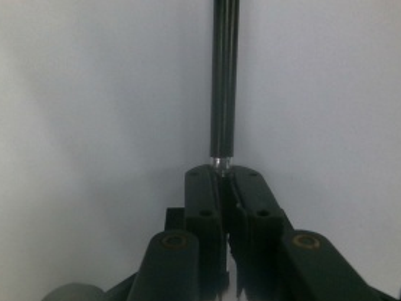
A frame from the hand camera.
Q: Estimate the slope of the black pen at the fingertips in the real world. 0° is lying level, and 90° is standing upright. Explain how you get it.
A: Ends: upper column 228, row 0; lower column 220, row 173
Axis, lower to upper (right, down, forward): [0.03, -0.99, -0.12]
Up: [-0.01, 0.16, -0.99]
Result: 2 degrees
